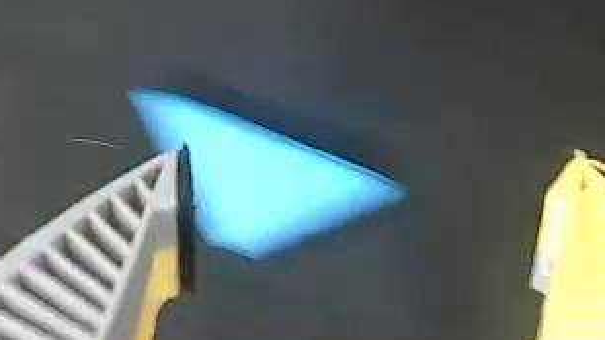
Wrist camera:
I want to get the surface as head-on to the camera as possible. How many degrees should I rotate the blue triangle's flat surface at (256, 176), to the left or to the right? Turn it 10° to the right
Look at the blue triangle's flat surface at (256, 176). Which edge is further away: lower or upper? The lower edge
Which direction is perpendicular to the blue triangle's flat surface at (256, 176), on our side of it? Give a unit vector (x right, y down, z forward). x=-0.12, y=0.23, z=-0.97
